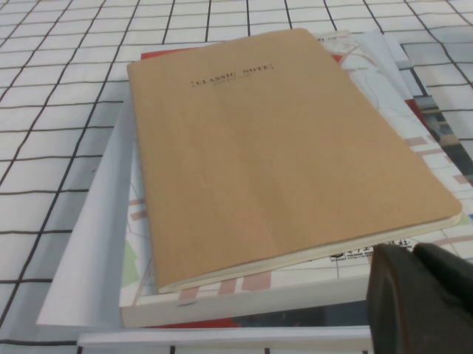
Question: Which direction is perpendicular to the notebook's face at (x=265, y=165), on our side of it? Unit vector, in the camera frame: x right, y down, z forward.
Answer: [-0.12, -0.73, -0.67]

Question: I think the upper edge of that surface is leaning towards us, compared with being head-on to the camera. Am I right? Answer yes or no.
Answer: no

